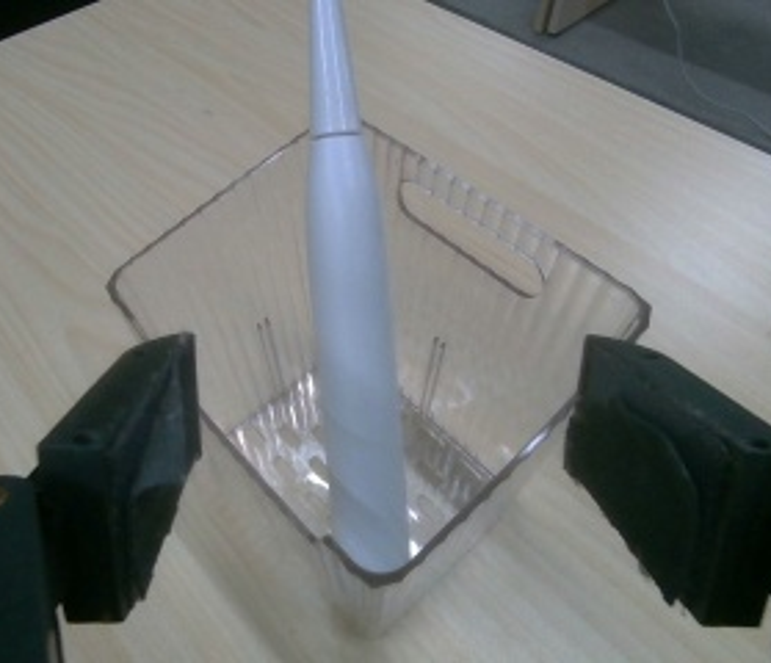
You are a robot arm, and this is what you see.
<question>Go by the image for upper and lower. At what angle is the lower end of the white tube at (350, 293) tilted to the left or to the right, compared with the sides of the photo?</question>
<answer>Right by 5 degrees.</answer>
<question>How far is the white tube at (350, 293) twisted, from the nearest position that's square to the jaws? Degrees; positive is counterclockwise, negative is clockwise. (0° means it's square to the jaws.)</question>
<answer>6</answer>
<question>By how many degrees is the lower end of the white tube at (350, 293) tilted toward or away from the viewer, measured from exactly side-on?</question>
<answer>Away by 6 degrees.</answer>
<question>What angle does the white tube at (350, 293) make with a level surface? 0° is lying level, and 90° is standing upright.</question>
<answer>43 degrees.</answer>
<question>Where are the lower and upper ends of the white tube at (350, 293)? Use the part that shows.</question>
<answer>(375, 571) and (324, 0)</answer>
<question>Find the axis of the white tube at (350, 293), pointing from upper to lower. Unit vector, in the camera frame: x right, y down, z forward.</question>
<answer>x=0.08, y=0.99, z=0.15</answer>
